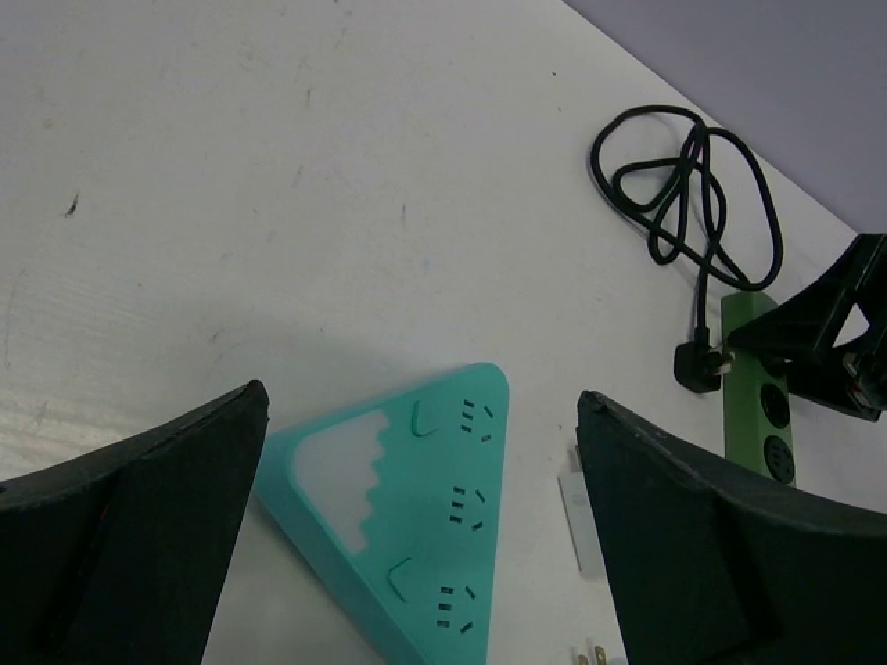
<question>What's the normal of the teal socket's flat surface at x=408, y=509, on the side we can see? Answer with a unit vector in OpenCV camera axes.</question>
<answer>(0.68, -0.24, -0.69)</answer>
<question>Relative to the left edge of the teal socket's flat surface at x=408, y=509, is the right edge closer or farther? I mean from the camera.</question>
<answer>Farther.</answer>
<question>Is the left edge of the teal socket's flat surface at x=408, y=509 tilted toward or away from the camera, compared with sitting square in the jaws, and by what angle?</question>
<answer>Toward by 43 deg.</answer>
